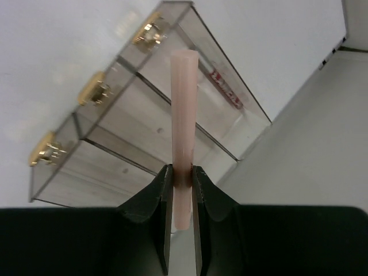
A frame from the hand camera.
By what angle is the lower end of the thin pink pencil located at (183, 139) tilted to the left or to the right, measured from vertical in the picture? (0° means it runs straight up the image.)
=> 1° to the left
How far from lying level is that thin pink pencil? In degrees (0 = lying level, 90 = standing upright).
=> 2°
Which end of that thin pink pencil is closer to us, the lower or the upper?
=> the upper end
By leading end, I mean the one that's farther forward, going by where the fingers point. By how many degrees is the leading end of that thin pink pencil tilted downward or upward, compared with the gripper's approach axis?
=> 71° upward
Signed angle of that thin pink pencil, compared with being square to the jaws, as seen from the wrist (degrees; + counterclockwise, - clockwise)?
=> -2
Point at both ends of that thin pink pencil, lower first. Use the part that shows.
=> (181, 229) and (185, 49)
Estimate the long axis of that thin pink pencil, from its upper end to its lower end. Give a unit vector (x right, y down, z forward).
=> (-0.02, 0.86, 0.51)
